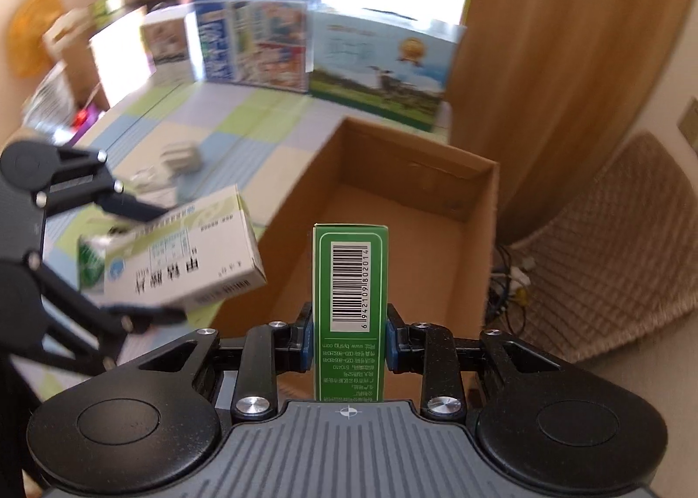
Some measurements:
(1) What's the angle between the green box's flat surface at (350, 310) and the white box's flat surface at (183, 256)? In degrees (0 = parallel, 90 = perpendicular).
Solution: 22°
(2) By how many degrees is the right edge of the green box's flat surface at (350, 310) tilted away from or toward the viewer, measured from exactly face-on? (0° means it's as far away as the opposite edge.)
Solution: away by 3°
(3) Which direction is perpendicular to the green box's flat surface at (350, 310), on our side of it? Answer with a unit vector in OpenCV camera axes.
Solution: [0.05, -0.13, -0.99]
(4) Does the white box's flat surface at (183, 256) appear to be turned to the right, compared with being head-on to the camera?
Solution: no
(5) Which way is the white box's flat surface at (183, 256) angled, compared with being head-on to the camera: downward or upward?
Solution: up
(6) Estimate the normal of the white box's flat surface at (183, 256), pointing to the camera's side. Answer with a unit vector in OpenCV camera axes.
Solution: [-0.08, -0.47, -0.88]
